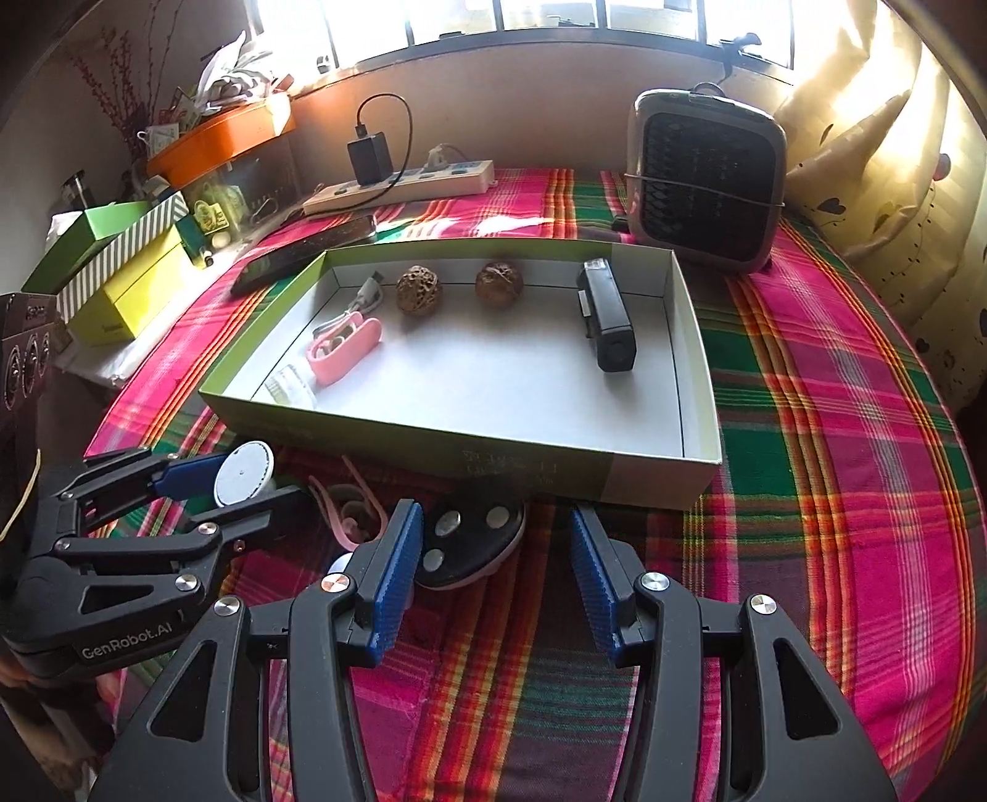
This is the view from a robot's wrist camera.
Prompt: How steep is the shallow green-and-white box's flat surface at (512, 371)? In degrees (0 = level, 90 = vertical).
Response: 1 degree

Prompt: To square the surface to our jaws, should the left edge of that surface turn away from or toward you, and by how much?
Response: turn it 7 degrees toward me

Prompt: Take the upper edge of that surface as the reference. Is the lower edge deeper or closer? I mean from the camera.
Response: closer

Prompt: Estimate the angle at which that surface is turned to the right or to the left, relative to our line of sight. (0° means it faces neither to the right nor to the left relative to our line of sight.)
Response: 6 degrees left

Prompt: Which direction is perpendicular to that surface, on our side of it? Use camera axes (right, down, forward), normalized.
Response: (-0.12, -0.64, -0.76)

